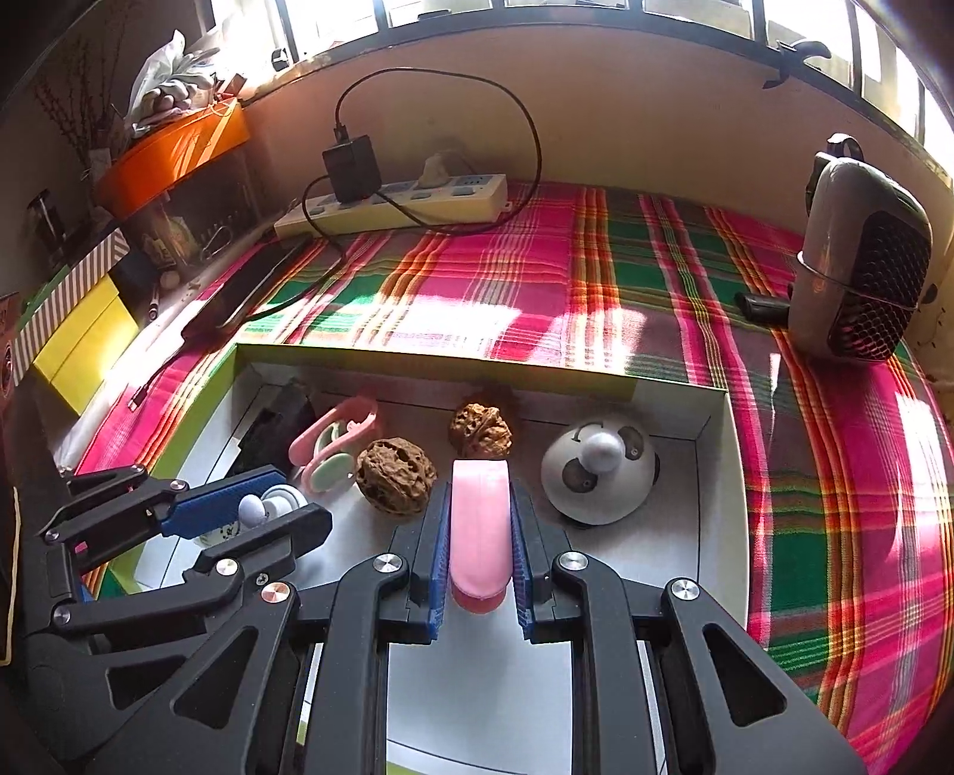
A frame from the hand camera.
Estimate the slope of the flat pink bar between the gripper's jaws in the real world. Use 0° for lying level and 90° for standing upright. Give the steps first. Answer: Ends: lower x=479, y=613; upper x=481, y=459
Axis, upper to lower (right, down, forward): (-0.01, 0.77, -0.64)
Up: (-0.12, -0.65, -0.75)
Result: 1°
